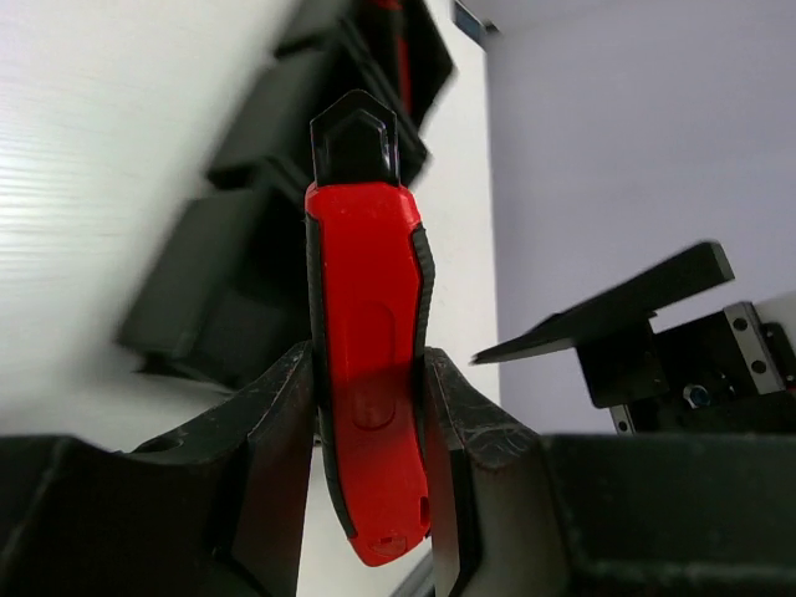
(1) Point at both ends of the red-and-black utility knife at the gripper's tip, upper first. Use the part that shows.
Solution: <354, 91> and <379, 565>
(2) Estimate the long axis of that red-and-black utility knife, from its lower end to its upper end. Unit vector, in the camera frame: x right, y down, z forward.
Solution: x=-0.03, y=-0.96, z=-0.29
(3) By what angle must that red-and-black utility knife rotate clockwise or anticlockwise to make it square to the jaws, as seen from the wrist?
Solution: turn it clockwise by 2°
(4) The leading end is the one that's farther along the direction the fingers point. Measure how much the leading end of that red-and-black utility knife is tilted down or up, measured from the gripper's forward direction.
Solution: up by 56°
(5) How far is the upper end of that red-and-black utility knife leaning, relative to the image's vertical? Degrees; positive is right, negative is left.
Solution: -3
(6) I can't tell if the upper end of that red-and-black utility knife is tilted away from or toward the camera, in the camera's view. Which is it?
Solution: toward the camera
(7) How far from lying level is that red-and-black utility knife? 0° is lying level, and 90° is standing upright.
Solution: 7°
